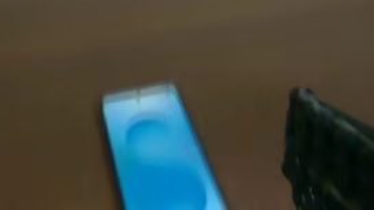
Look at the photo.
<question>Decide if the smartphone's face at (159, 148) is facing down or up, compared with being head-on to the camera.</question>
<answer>Up</answer>
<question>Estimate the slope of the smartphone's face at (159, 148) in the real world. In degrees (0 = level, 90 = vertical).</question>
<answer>2 degrees</answer>
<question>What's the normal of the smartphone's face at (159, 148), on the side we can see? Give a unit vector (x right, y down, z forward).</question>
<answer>(0.03, -0.62, -0.78)</answer>
